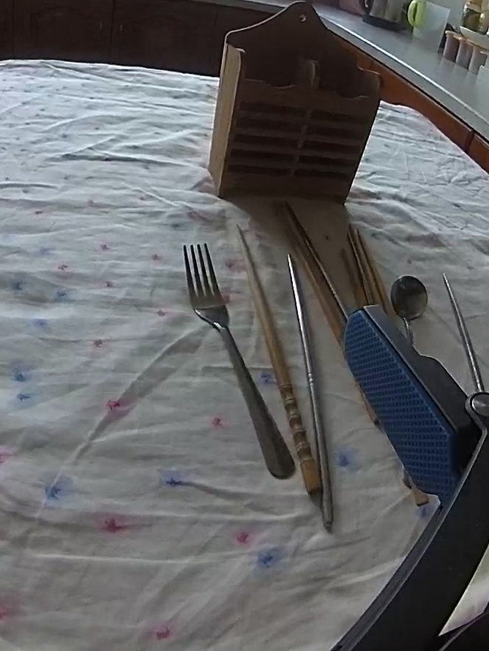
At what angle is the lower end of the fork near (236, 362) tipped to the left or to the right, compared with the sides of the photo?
To the right by 24°
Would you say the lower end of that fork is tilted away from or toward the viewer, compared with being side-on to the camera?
Toward the viewer
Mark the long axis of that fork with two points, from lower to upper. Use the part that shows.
(287, 477) and (184, 245)
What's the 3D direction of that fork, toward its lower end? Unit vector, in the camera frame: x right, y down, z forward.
(0.37, 0.74, -0.56)
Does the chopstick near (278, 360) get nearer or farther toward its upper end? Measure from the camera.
Farther
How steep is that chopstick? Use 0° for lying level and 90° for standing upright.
0°
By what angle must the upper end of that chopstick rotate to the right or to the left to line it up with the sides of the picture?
Turn it to the right by 16°
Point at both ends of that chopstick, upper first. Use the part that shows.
(236, 225) and (314, 495)
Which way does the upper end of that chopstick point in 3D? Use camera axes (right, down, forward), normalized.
(-0.20, -0.76, 0.62)
